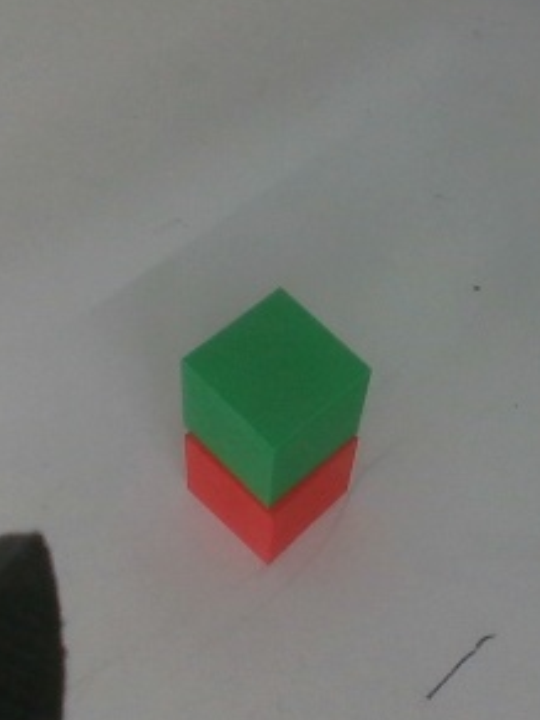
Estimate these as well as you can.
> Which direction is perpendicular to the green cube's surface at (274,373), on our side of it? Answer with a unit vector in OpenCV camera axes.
(0.08, -0.34, -0.94)
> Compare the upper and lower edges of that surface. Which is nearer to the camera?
Lower
